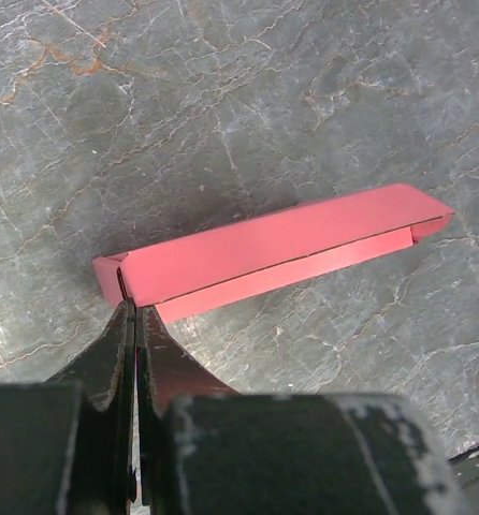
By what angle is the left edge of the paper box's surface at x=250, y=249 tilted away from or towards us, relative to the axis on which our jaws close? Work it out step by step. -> Normal (right, down, forward): x=0.17, y=-0.58, z=-0.80
Line between the fingertips: x=0.97, y=-0.01, z=0.23
Result: away from us by 1 degree
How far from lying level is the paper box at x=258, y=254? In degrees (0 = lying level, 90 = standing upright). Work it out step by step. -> Ends: right x=449, y=201; left x=102, y=297
Axis, left to right (right, down, forward): x=0.89, y=-0.25, z=0.38
Up: x=0.41, y=0.03, z=-0.91
Result: 1 degree
